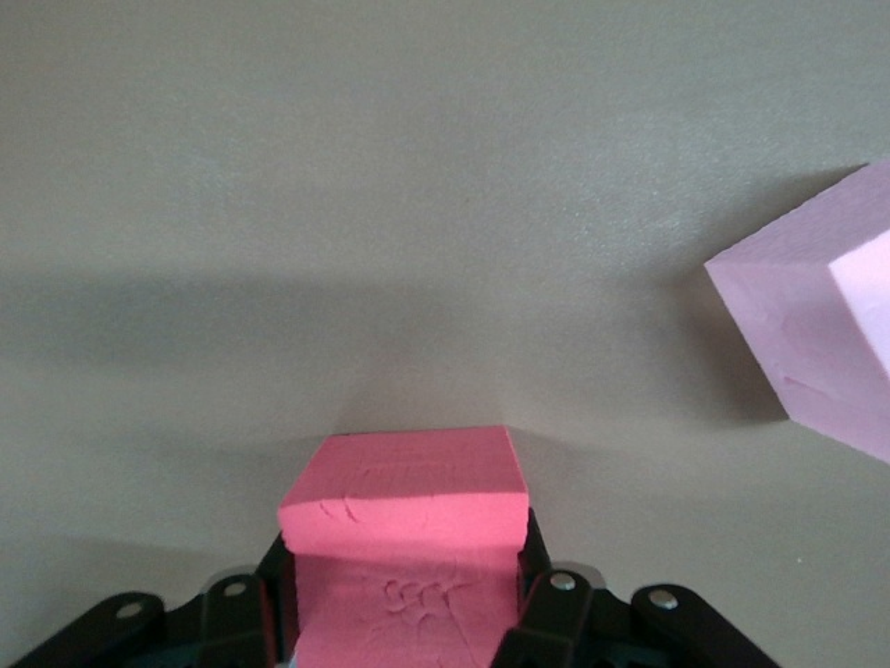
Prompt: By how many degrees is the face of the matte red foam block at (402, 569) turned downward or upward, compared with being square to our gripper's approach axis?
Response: Up by 2°.

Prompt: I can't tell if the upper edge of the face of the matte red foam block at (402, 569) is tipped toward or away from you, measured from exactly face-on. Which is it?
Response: Toward.

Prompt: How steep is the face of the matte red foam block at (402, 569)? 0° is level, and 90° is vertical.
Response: 4°.

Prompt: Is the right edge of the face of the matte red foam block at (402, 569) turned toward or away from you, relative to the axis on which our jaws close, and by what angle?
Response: Toward by 1°.

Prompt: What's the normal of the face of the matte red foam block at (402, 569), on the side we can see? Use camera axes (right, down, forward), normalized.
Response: (-0.01, 0.07, -1.00)

